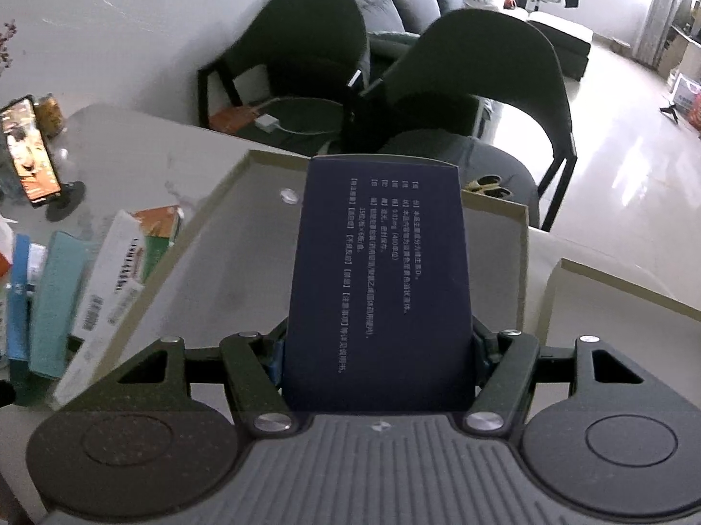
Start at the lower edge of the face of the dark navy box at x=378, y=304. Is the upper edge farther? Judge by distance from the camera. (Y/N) Y
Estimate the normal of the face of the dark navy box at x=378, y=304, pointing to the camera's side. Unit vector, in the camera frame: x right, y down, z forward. x=0.00, y=-0.35, z=-0.94
